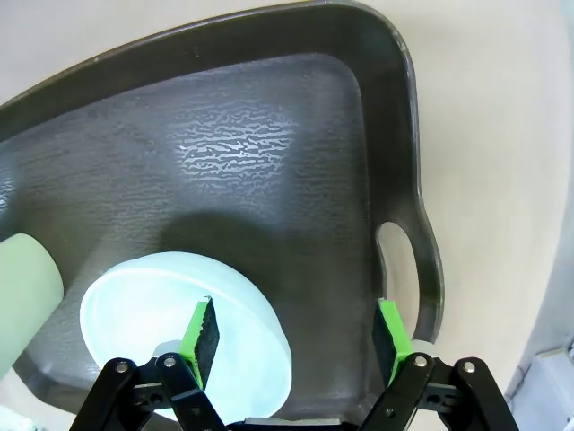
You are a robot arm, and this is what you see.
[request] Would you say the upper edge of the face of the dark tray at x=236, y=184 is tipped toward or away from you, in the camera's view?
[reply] Toward me.
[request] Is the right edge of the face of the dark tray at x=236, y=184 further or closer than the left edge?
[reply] Closer.
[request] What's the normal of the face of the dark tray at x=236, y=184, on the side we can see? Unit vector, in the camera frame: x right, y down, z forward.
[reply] (-0.08, 0.37, -0.93)
